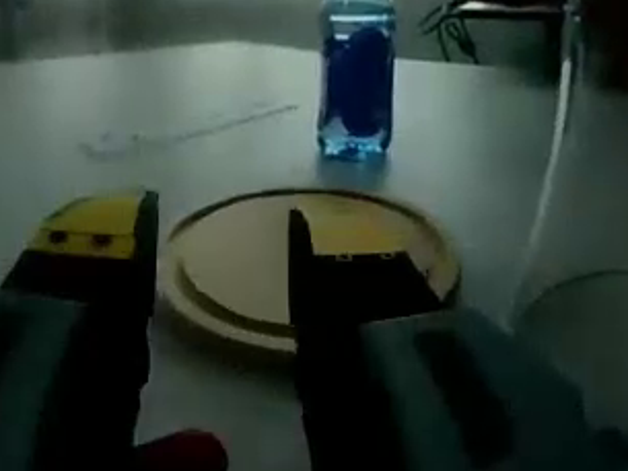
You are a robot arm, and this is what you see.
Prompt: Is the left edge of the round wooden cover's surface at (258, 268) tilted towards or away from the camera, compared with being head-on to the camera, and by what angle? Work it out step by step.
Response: Normal (right, down, forward): (0.05, -0.84, -0.53)
Result: 1° towards the camera

